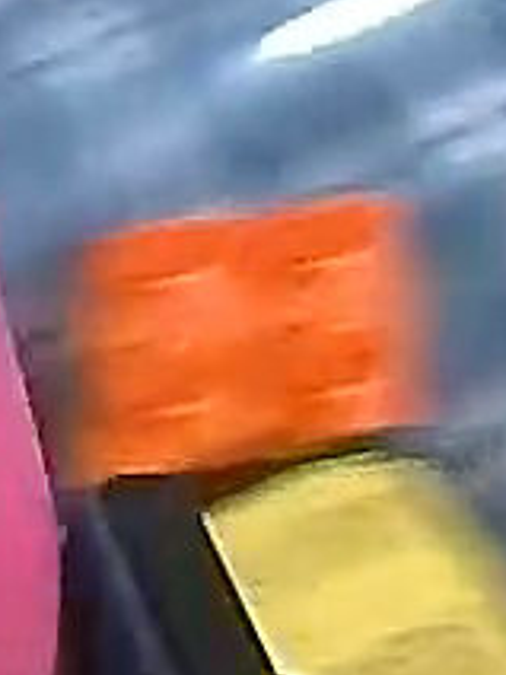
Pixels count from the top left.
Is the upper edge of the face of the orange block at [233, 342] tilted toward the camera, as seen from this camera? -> Nope.
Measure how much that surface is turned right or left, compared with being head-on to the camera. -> 8° left.
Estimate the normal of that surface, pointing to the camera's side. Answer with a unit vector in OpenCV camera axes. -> (-0.10, -0.58, -0.81)
